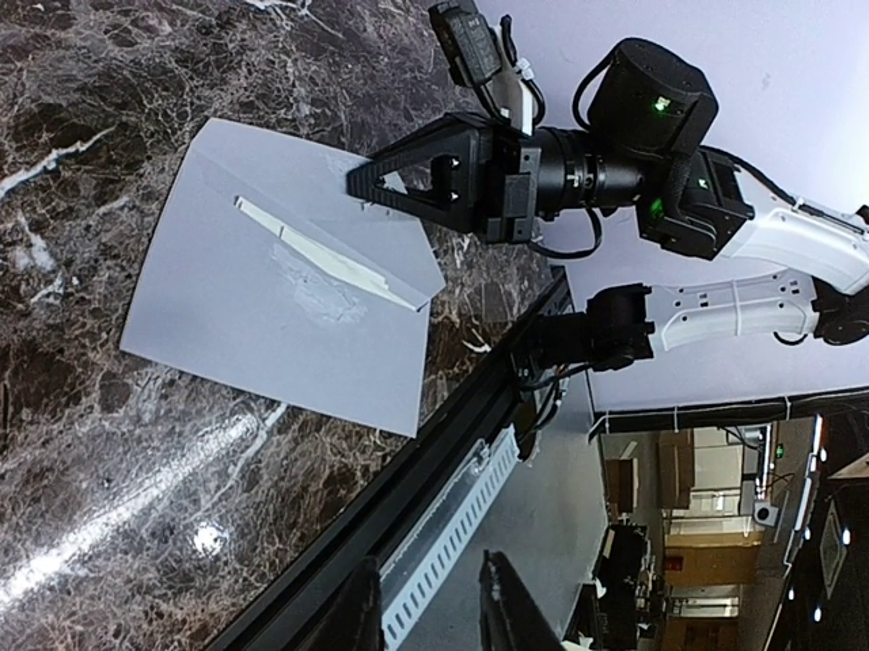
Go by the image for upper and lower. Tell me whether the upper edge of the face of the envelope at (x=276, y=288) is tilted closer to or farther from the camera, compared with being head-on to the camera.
farther

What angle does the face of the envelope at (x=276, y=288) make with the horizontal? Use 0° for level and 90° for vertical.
1°

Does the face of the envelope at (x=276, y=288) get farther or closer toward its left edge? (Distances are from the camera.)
closer

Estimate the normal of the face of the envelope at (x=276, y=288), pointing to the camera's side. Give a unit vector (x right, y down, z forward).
[0.83, -0.10, -0.54]

